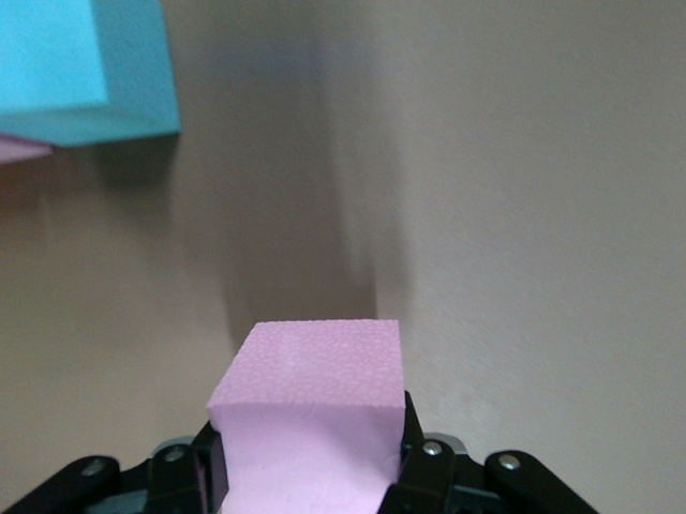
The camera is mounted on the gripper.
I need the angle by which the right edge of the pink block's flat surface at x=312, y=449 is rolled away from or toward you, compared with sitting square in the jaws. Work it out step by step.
Normal (right, down, forward): [-0.07, 0.20, -0.98]
Line between the fingertips: [1.00, -0.01, 0.00]
Result: Toward me by 4 degrees
